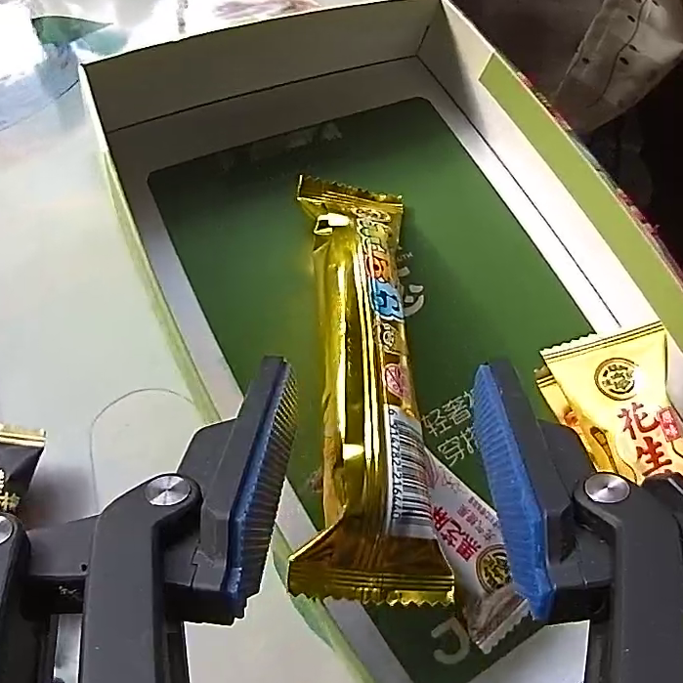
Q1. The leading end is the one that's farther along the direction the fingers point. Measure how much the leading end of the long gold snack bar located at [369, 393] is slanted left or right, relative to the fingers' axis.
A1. left by 4°

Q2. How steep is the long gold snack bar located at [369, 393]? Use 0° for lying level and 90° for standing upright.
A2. 12°

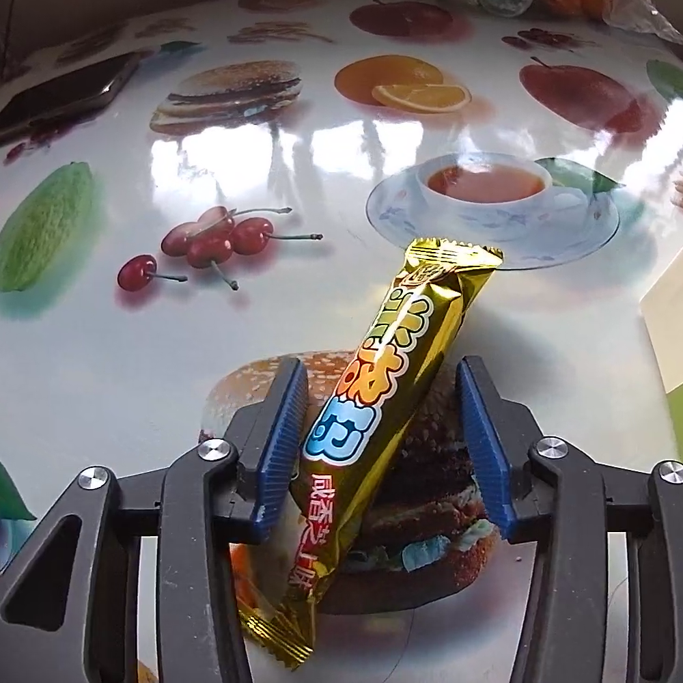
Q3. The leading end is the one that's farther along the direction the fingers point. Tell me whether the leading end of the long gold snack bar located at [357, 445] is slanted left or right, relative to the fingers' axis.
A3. right

